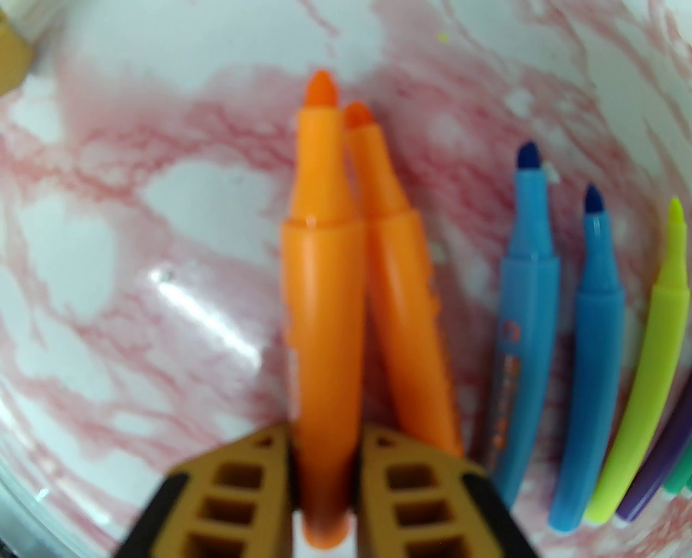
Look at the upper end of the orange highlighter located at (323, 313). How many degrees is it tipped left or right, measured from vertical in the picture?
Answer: left by 1°
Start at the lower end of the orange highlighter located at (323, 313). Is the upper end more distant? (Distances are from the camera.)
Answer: no
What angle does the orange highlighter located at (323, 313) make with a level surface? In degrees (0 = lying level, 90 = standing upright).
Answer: 1°
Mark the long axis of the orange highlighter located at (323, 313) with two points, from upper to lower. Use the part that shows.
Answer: (318, 71) and (329, 548)
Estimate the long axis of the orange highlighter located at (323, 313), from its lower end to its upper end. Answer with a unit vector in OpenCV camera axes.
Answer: [-0.01, -0.98, -0.21]
